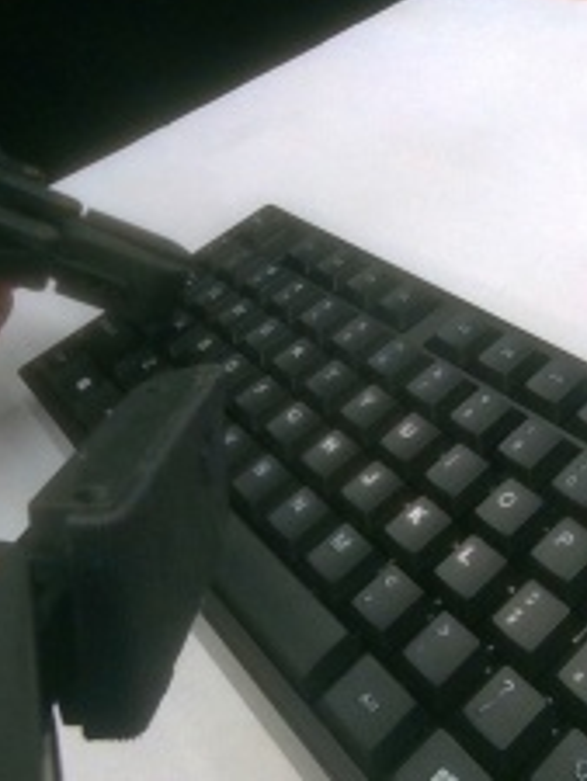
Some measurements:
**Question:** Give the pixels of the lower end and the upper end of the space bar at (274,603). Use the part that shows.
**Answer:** (332,677) and (218,531)

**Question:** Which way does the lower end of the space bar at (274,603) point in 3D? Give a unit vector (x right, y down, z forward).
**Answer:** (0.51, 0.45, -0.73)

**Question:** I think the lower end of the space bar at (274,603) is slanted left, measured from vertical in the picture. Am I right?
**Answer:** no

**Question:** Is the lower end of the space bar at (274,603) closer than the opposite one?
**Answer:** yes

